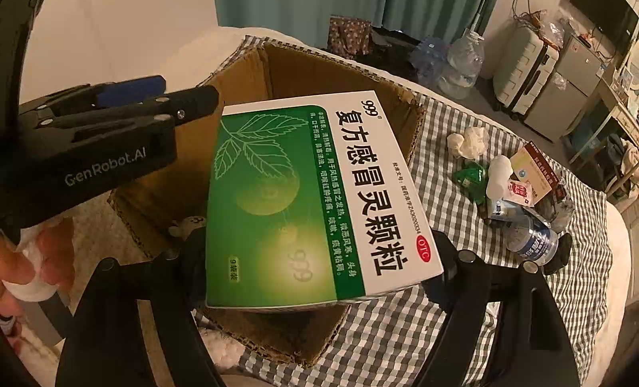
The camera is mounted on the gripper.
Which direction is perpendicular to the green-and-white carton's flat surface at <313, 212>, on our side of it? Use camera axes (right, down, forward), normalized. [0.00, -0.44, -0.90]
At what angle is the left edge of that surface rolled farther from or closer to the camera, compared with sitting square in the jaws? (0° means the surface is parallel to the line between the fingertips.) 0°
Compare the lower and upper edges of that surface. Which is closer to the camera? Lower
